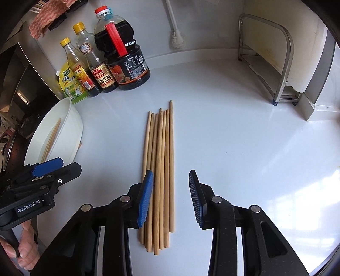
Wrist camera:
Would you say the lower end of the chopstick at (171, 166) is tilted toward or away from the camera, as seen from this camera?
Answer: Toward the camera.
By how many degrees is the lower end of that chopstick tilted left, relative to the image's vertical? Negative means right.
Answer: 0
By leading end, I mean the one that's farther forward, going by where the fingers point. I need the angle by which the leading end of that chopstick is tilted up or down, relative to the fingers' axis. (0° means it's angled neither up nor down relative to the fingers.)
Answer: Up by 45 deg.
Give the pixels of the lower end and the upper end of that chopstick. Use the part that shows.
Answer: (171, 232) and (171, 100)
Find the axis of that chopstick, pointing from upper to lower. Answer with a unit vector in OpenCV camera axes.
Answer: [0.00, 0.84, -0.54]
